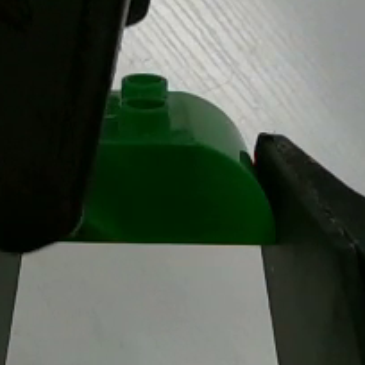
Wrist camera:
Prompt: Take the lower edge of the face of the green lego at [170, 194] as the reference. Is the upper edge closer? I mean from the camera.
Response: yes

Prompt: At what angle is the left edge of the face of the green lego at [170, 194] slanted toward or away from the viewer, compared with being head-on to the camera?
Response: toward the viewer by 3°

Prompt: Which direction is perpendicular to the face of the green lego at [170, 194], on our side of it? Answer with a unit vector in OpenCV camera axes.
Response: x=0.07, y=0.43, z=-0.90

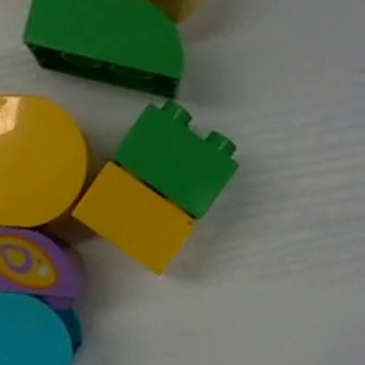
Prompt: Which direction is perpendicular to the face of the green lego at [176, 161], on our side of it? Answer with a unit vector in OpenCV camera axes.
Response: x=0.04, y=-0.08, z=-1.00

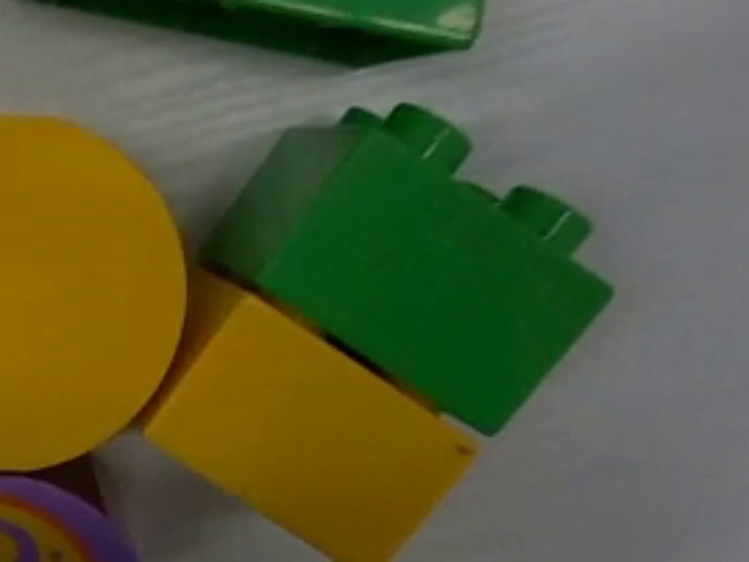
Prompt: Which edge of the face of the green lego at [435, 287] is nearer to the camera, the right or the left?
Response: the left edge

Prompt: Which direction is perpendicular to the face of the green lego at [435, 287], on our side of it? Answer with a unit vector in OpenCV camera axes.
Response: x=0.32, y=0.12, z=-0.94

